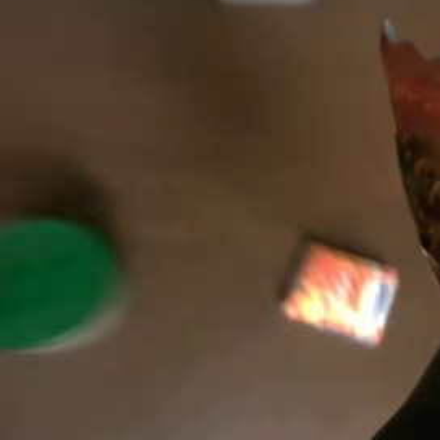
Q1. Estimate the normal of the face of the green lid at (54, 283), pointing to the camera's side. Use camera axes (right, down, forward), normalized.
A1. [0.03, -0.18, -0.98]

